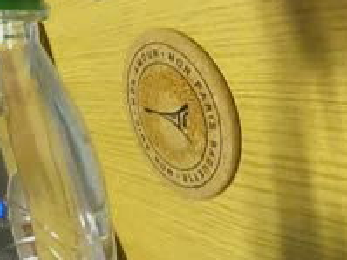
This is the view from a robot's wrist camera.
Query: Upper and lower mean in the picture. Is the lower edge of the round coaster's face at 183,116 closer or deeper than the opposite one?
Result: Deeper
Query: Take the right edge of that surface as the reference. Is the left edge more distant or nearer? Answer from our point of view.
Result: More distant
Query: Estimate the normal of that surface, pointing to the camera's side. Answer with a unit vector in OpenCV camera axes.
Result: x=-0.83, y=0.23, z=-0.51
